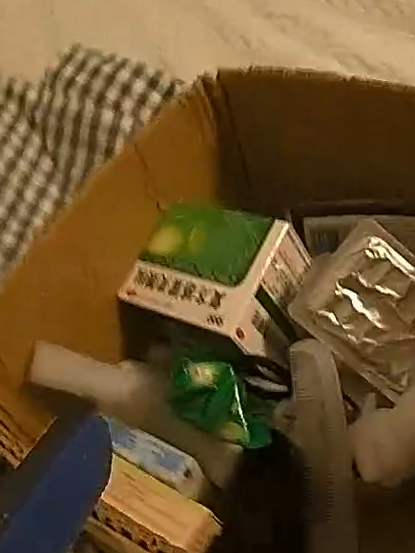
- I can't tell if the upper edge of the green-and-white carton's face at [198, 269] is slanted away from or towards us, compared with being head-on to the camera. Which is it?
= Away.
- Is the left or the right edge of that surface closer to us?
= Right.
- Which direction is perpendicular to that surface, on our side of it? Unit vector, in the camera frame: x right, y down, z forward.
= [-0.43, -0.52, -0.74]
